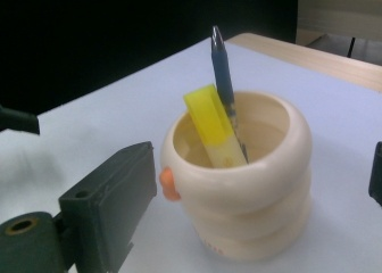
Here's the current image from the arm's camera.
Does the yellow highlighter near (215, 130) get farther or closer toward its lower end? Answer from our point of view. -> farther
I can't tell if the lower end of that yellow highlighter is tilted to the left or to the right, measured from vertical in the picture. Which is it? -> right
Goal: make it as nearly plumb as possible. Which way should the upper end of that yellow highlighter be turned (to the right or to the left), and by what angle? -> turn it right by 6 deg
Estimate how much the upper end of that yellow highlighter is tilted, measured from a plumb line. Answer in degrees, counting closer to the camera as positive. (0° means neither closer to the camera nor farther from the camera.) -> -25
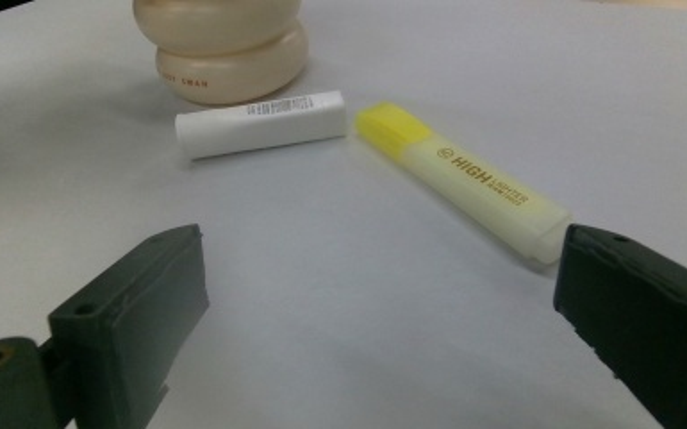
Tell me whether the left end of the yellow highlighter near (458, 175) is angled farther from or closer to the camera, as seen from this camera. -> farther
